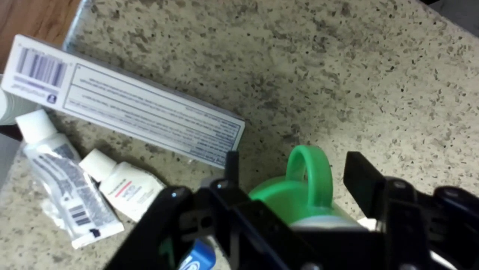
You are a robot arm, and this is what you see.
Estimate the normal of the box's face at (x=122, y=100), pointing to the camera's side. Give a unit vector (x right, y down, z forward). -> (0.11, 0.17, -0.98)
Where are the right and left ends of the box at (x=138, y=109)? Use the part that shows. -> (x=236, y=147) and (x=6, y=57)
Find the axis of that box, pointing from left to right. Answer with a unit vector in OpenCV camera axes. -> (0.92, 0.36, 0.17)
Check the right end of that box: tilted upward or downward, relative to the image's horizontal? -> down
